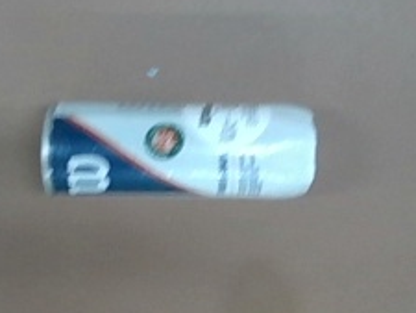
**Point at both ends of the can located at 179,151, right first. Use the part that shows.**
315,154 and 41,149

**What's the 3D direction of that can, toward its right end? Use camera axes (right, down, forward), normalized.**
(1.00, 0.02, 0.04)

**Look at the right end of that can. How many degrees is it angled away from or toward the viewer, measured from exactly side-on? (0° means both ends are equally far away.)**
0°

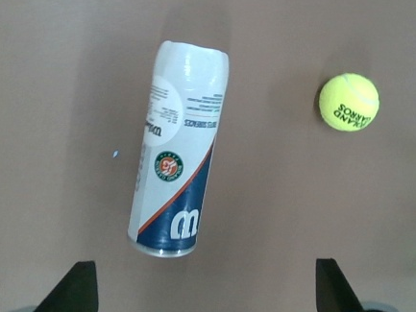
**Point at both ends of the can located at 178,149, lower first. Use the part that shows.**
159,256 and 196,45

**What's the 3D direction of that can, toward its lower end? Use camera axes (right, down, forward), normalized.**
(-0.18, 0.96, 0.23)

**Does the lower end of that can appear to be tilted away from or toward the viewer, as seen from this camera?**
away

